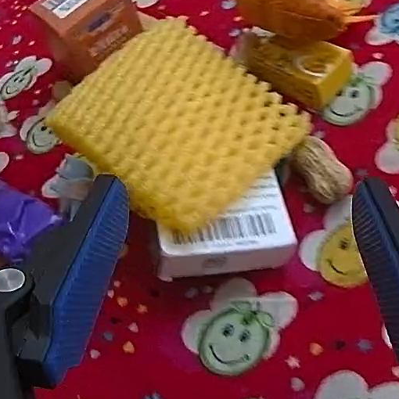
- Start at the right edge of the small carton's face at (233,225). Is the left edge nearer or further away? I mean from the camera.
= Nearer.
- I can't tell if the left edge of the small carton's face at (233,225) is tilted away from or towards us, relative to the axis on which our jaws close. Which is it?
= Towards.
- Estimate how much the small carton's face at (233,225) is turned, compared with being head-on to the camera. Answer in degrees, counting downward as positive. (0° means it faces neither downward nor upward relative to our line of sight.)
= -29
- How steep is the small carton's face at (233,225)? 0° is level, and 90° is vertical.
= 26 deg.
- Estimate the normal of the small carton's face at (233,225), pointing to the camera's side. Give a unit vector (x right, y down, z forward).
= [0.16, -0.51, -0.84]
